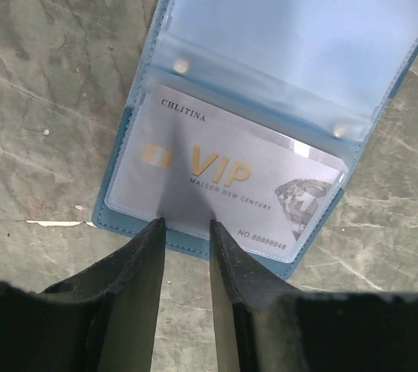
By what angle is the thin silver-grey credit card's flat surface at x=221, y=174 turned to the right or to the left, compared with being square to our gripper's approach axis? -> 0 degrees
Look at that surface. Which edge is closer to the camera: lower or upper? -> Upper
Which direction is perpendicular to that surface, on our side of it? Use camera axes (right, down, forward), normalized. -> x=0.02, y=0.39, z=-0.92
